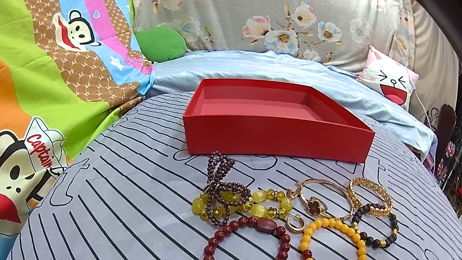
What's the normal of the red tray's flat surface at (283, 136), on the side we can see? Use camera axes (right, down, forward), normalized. (0.06, 0.43, -0.90)
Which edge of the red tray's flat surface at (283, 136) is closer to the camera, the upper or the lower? The upper edge
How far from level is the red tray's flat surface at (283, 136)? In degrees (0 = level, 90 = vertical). 89°
